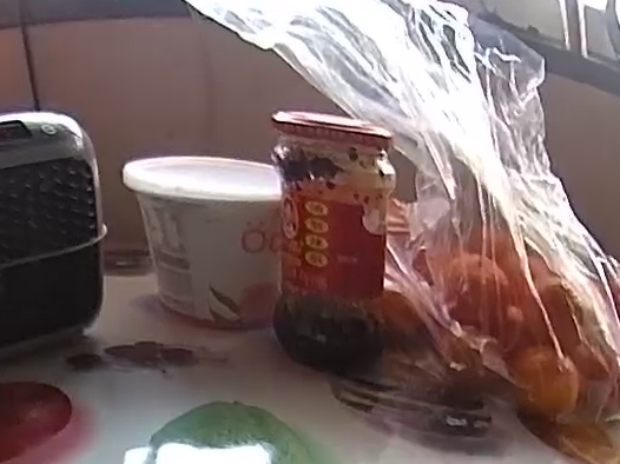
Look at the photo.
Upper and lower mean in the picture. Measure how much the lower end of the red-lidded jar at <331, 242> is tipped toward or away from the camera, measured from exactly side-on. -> away by 15°
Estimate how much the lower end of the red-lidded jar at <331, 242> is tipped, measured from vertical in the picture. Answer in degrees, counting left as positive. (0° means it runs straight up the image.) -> 1
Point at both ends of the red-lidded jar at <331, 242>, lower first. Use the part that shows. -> <324, 370> and <328, 114>
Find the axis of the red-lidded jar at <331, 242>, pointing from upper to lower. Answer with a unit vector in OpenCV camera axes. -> (-0.07, 0.97, 0.25)
